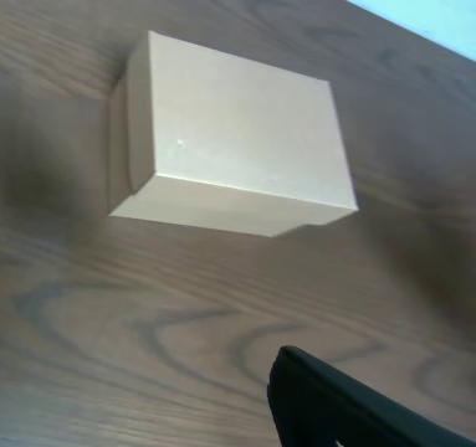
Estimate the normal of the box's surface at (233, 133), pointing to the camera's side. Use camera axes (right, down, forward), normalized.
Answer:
(0.60, -0.29, -0.74)
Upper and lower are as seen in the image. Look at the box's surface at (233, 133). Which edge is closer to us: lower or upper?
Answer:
lower
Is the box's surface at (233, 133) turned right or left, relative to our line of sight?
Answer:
right
